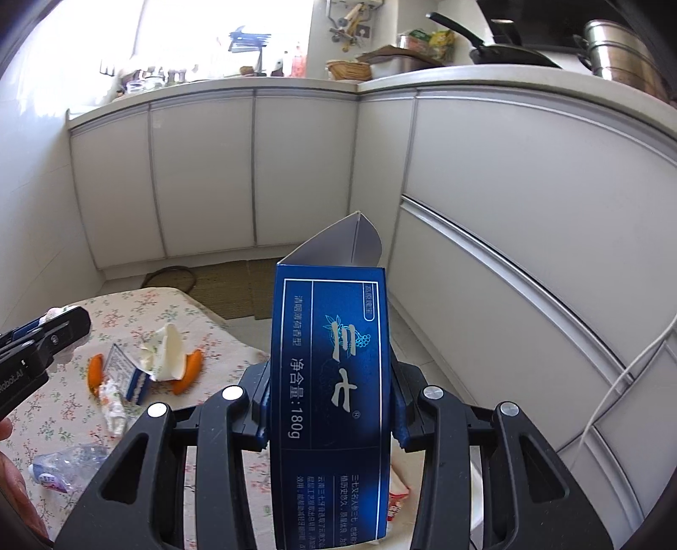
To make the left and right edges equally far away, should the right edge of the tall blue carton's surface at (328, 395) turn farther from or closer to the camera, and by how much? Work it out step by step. Normal (right, down, forward): [0.11, -0.33, -0.94]
Result: Turn it 4° closer to the camera.
